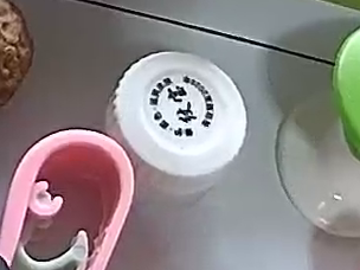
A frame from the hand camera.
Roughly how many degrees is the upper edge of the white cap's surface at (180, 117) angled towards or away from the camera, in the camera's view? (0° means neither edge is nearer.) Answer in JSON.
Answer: {"direction": "away", "degrees": 28}
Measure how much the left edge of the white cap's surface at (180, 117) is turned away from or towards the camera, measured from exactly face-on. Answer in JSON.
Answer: {"direction": "towards", "degrees": 19}
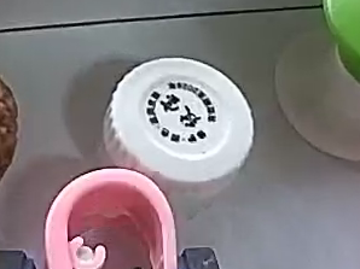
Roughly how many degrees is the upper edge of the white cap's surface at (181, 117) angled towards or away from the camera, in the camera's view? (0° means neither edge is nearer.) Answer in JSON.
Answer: {"direction": "away", "degrees": 31}
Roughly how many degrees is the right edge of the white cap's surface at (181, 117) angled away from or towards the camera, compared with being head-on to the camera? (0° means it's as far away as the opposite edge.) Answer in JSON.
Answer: {"direction": "away", "degrees": 16}
